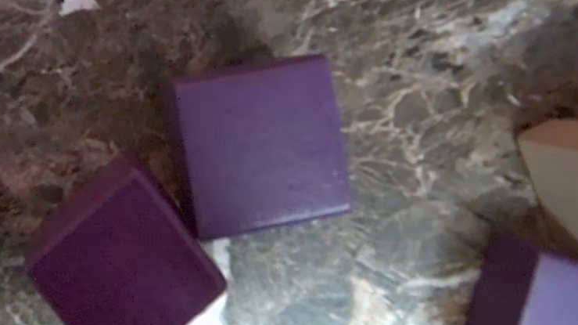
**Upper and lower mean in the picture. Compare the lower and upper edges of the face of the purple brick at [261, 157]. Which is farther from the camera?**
Lower

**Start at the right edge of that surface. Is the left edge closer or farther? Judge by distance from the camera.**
Closer

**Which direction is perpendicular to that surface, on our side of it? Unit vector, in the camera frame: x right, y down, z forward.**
(0.31, 0.19, -0.93)

